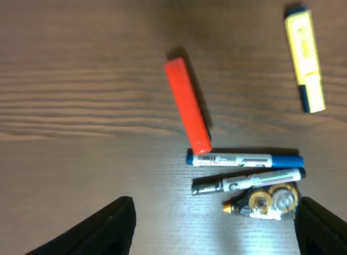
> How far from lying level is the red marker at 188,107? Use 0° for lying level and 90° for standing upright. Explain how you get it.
Ends: lower 203,153; upper 173,59
Axis, upper to lower (right, down, forward): x=0.31, y=0.95, z=-0.05
Up: x=-0.16, y=0.16, z=-0.97
Result: 9°
